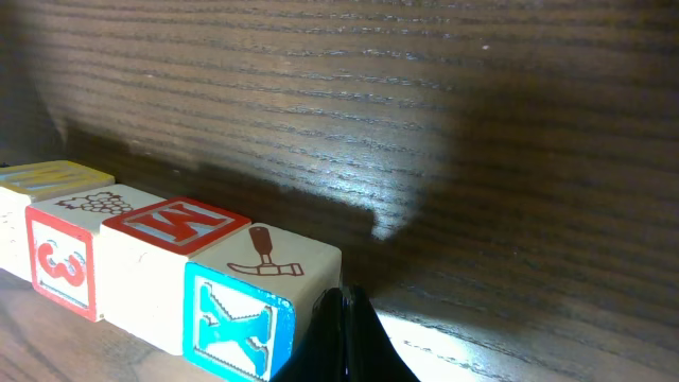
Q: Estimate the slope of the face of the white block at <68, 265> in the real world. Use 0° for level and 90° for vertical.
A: 1 degree.
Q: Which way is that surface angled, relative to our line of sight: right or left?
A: Left.
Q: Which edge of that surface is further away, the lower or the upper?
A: The lower edge.
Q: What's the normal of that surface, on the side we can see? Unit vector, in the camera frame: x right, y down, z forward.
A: [-0.34, 0.22, -0.91]
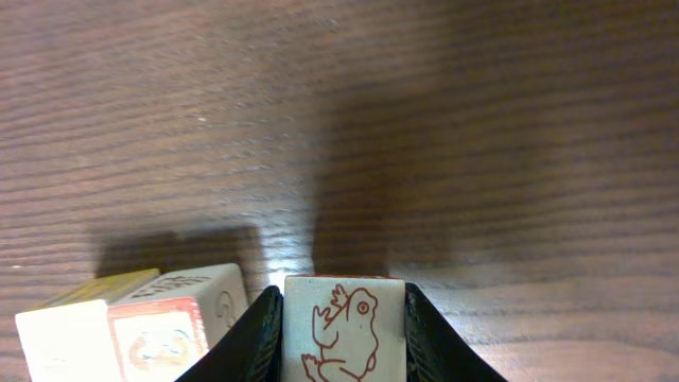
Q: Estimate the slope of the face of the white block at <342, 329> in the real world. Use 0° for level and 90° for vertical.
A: 18 degrees.
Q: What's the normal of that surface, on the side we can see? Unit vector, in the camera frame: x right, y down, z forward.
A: [-0.03, -0.21, -0.98]
